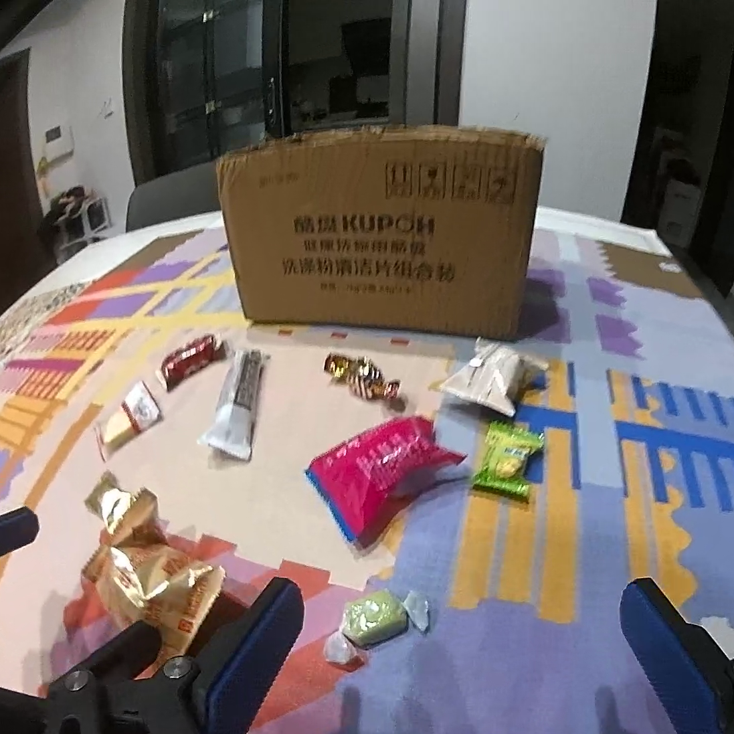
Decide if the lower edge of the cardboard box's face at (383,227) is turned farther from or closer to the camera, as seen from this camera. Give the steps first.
Normal (right, down, forward): (-0.30, 0.60, -0.74)
Result: Farther from the camera.
